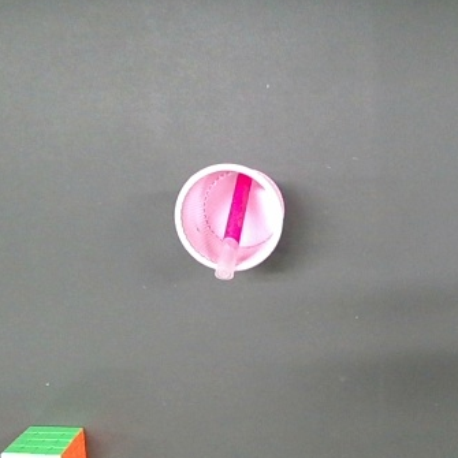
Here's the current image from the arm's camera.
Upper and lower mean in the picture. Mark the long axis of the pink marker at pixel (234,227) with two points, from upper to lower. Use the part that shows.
(245,173) and (223,279)
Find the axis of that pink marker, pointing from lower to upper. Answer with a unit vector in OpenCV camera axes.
[0.16, -0.73, 0.66]
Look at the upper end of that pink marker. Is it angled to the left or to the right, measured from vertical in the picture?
Right.
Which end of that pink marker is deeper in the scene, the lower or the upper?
Upper.
